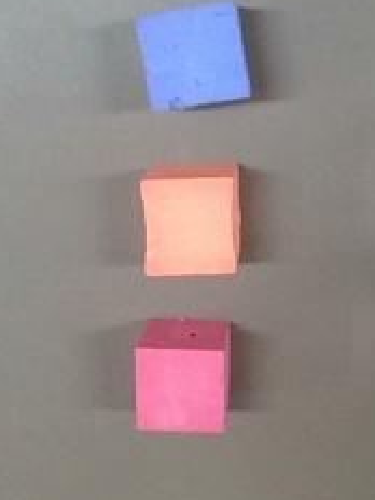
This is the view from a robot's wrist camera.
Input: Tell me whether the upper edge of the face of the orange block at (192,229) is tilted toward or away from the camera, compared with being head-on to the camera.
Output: toward
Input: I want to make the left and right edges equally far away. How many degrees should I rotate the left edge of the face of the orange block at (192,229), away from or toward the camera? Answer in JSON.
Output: {"turn": "toward", "degrees": 6}
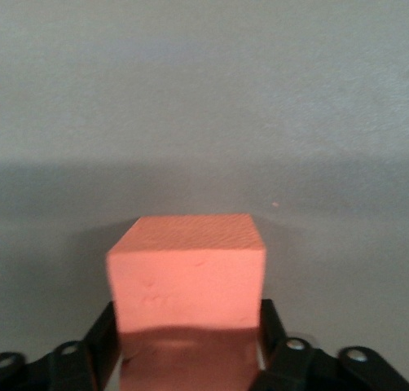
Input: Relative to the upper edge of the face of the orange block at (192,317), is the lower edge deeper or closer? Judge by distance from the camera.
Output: deeper
